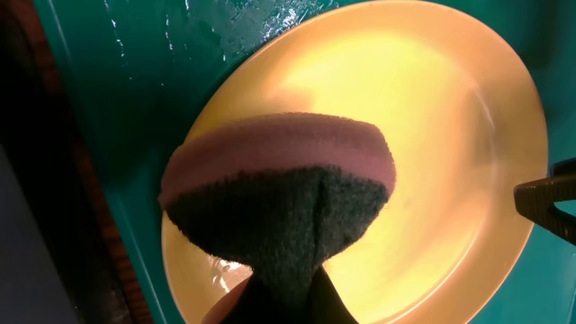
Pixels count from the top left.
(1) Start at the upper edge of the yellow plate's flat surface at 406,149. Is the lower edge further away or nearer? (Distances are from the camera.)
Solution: Further away.
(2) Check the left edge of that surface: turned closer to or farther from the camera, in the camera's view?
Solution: Closer.
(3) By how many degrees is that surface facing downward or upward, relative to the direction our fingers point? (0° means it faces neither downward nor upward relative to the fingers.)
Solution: Up by 9 degrees.
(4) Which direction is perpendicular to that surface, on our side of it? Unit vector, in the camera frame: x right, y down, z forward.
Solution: [0.26, 0.29, -0.92]
